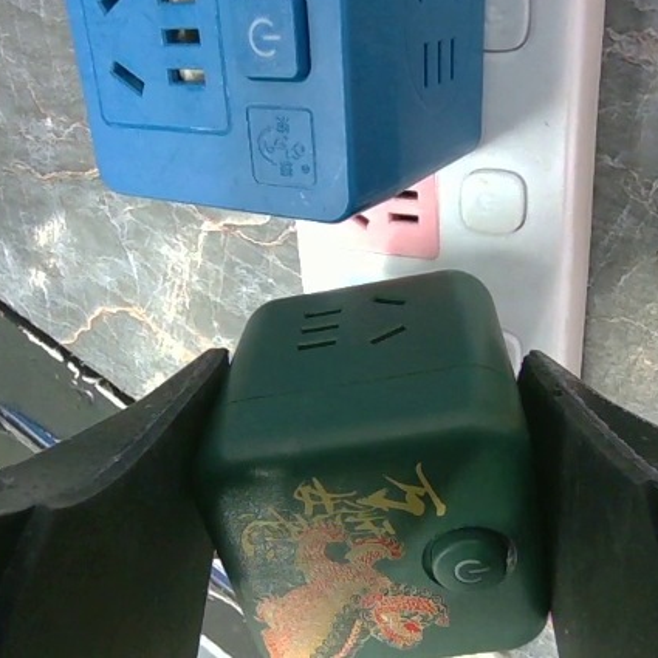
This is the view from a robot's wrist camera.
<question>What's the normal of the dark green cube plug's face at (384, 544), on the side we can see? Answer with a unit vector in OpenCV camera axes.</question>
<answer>(-0.08, 0.43, -0.90)</answer>
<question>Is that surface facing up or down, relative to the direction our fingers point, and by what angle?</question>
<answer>Up by 29 degrees.</answer>
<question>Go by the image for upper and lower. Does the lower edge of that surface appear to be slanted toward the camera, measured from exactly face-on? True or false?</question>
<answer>False.</answer>
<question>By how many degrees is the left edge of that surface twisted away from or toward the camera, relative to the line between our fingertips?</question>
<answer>0 degrees.</answer>
